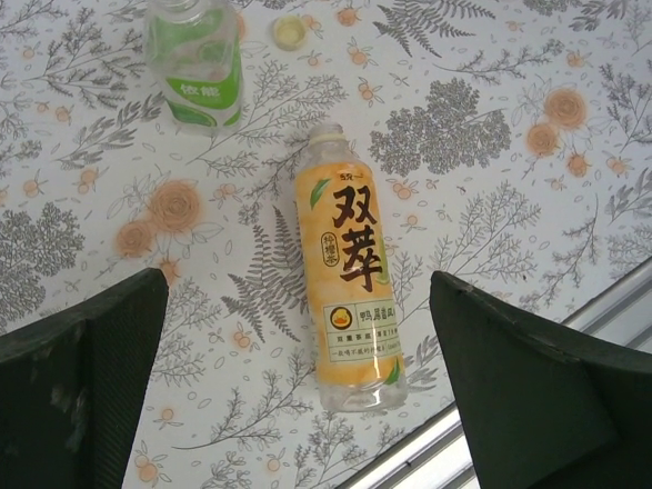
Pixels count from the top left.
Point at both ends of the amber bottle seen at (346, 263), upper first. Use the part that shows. (322, 125) and (372, 410)
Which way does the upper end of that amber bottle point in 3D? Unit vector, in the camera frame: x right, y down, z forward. [-0.16, -0.98, 0.14]
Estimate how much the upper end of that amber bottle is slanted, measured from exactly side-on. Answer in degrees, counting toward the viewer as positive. -6
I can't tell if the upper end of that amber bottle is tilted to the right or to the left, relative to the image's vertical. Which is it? to the left
